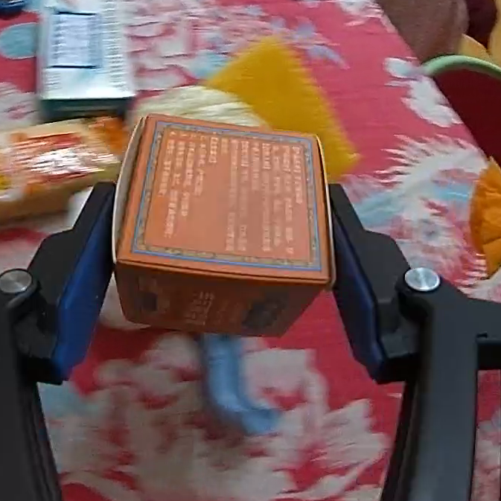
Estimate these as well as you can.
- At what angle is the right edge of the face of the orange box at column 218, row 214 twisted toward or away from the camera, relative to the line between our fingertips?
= Away by 5°.
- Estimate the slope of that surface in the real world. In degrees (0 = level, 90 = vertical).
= 10°.
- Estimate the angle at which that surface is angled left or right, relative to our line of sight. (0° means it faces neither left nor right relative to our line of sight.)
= Right by 6°.
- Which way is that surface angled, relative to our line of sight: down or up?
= Up.
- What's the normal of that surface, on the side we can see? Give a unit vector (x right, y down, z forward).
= [0.15, -0.36, -0.92]
